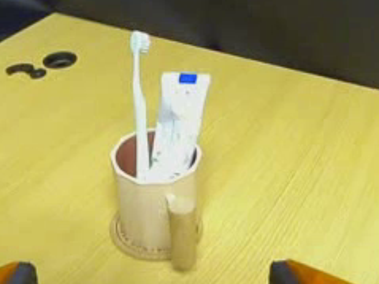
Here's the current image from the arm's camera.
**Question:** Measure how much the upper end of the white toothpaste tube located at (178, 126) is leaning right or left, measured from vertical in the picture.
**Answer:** right by 13°

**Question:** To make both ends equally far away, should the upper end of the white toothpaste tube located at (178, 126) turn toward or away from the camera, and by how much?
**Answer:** turn it toward the camera by 4°

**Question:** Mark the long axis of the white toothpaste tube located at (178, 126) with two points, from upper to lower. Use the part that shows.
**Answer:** (190, 71) and (165, 181)

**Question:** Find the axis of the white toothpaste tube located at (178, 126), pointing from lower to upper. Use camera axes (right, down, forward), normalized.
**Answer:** [0.19, -0.98, 0.03]

